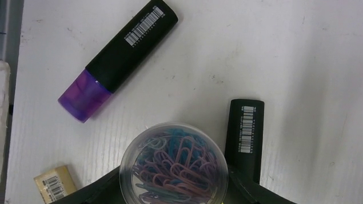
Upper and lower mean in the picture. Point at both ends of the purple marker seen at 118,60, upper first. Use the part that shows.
168,5 and 70,114
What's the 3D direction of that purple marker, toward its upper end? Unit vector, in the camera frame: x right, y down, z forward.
(0.69, -0.73, 0.05)
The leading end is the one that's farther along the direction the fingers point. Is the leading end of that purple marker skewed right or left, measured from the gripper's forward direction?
Right
